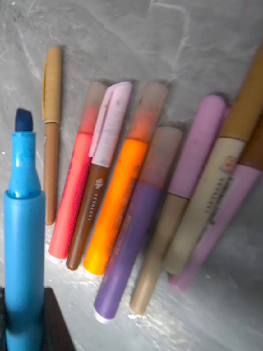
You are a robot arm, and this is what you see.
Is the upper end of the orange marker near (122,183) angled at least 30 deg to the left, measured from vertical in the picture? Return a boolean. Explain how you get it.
Ends: upper (157,82); lower (91,273)
Result: False
